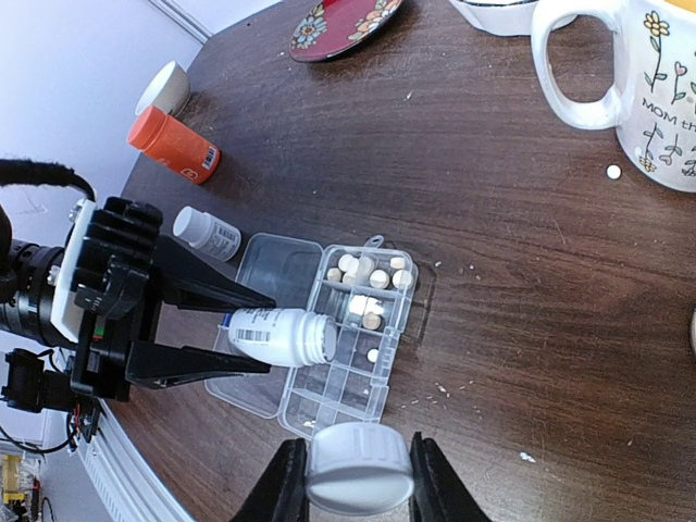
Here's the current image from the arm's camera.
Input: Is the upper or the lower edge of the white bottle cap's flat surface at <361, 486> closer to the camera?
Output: upper
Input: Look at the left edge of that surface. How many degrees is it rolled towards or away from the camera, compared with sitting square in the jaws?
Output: towards by 2°
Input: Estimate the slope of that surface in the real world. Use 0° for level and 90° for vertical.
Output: 52°
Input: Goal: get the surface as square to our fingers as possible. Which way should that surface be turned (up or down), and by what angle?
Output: turn it down by 4°
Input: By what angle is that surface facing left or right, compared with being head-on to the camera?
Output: right by 5°
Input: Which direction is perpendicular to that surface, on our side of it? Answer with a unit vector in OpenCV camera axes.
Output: (0.01, 0.34, -0.94)
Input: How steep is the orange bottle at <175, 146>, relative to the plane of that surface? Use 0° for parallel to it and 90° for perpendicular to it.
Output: 37°
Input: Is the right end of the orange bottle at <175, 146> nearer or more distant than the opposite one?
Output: more distant
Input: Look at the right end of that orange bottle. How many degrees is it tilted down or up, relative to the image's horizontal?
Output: down by 31°
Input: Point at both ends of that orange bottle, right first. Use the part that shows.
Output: <214, 170> and <135, 122>
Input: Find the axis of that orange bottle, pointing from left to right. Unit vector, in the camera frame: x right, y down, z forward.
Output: (0.55, 0.32, 0.77)
